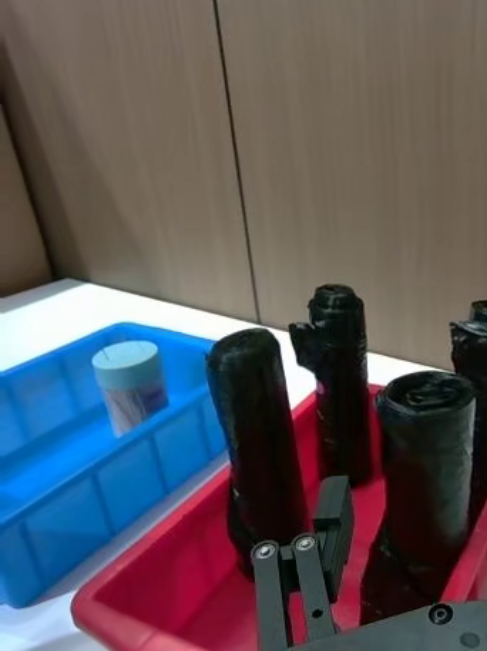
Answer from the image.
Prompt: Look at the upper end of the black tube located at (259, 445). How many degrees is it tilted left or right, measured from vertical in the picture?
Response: 9° left

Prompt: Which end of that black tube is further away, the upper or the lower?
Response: The lower end

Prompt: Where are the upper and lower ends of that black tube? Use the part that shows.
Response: (241, 330) and (279, 567)

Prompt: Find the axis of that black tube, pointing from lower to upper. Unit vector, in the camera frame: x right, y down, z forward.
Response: [-0.14, -0.93, -0.35]

